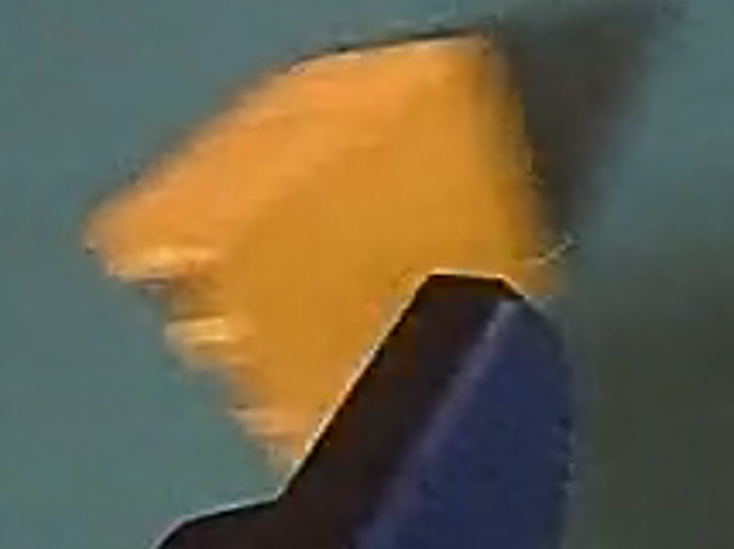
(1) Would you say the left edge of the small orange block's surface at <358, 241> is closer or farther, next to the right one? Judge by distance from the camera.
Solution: closer
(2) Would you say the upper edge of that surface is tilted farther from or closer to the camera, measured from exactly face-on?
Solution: closer to the camera
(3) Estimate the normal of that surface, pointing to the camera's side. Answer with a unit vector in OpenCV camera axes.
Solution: (0.59, 0.61, -0.53)
